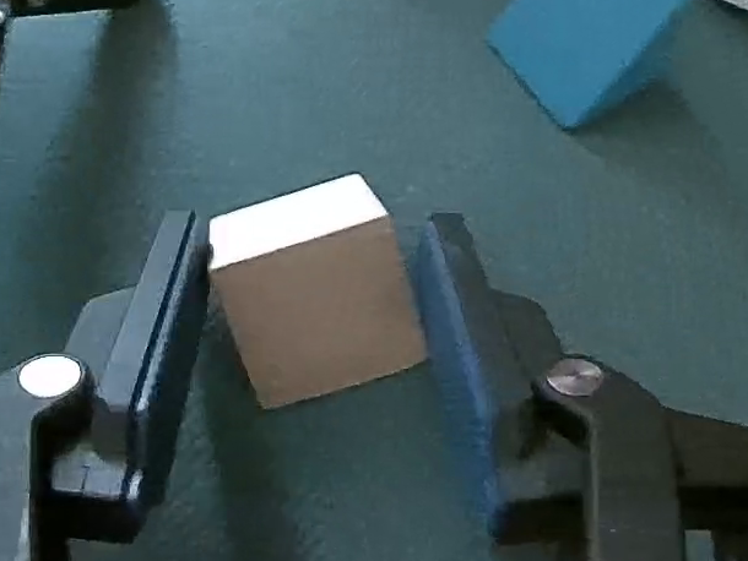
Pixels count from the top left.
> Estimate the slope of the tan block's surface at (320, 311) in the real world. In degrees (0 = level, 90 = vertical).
45 deg
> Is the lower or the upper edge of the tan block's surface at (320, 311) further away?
lower
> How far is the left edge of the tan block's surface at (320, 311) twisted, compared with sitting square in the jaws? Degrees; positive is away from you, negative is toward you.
-6
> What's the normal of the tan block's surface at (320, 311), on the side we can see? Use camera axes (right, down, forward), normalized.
[0.19, 0.36, -0.91]
